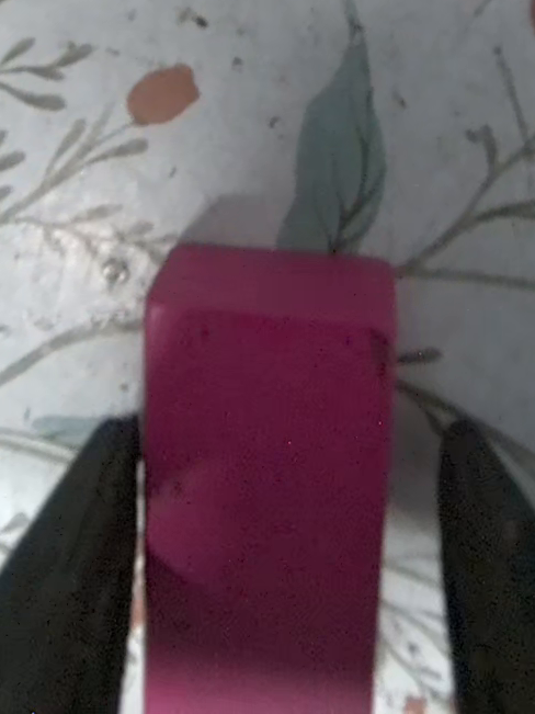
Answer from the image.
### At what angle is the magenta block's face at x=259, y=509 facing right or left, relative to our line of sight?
left by 9 deg

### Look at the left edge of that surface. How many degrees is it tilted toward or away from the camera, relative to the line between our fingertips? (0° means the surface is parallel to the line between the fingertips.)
away by 4 deg

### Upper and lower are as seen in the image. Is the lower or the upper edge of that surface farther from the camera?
lower

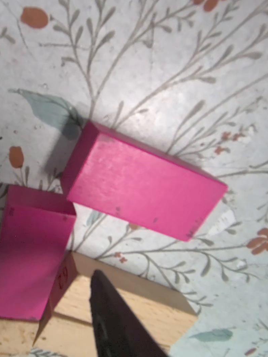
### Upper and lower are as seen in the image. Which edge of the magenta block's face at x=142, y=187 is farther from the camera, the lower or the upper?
lower

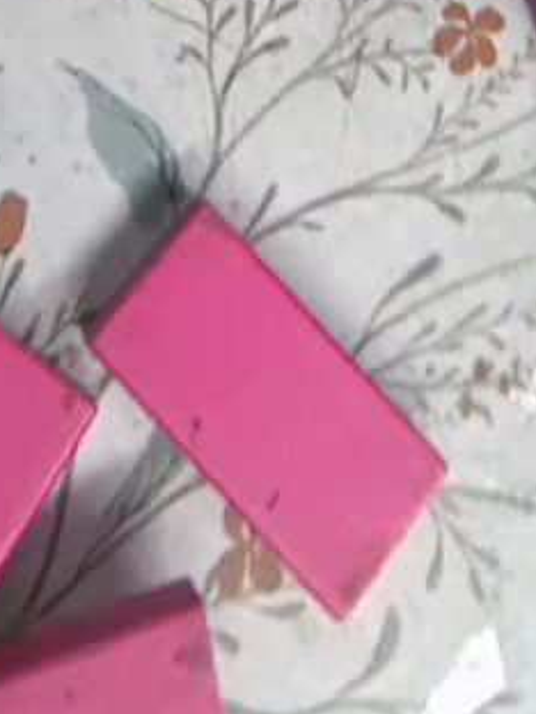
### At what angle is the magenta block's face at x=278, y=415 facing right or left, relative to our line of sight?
right by 14 deg

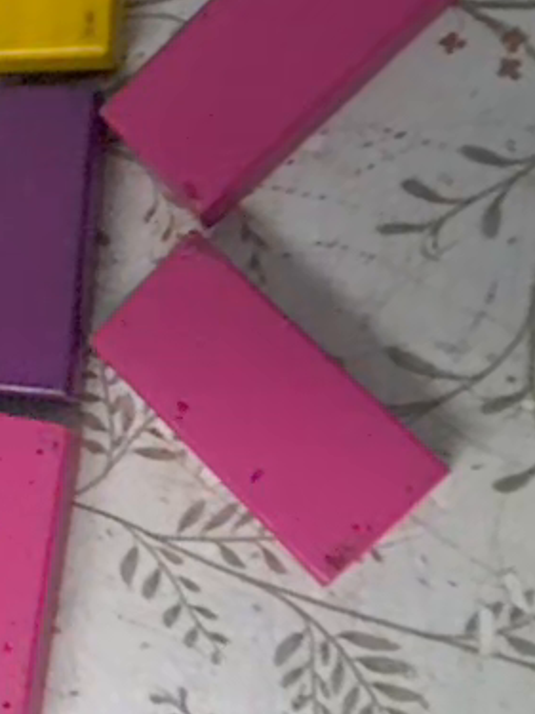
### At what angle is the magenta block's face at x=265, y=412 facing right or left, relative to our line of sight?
left by 4 deg

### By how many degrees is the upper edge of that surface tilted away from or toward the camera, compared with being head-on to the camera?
away by 4 deg

